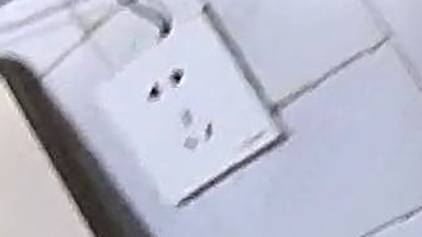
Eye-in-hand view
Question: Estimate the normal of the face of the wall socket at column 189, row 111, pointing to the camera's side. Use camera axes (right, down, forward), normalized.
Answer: x=-0.44, y=0.20, z=-0.87

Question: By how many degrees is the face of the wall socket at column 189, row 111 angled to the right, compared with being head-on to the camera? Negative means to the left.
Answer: -28

